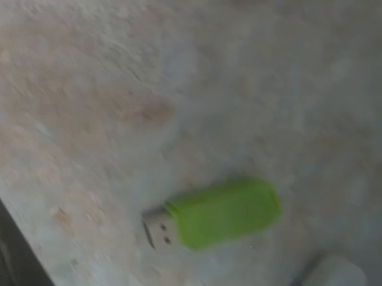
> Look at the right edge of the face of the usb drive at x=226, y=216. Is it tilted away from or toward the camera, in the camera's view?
away
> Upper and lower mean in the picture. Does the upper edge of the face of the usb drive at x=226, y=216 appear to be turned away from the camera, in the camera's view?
no
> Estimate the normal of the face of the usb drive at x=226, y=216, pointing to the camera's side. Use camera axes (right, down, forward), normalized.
(0.56, 0.39, -0.73)
